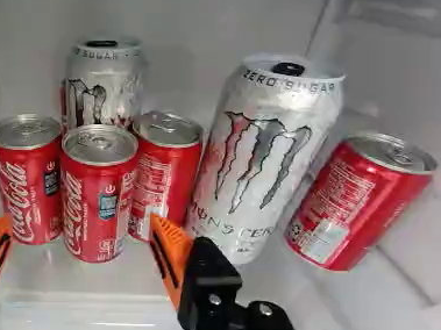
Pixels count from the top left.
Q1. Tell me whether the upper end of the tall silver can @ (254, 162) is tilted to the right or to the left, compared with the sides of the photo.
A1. Right.

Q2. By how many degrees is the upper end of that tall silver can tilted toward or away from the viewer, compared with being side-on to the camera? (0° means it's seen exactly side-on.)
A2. Toward by 28 degrees.

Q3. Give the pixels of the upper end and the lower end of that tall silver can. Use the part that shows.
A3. (301, 57) and (213, 253)

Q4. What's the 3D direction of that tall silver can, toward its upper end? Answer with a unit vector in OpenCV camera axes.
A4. [0.28, -0.85, -0.46]

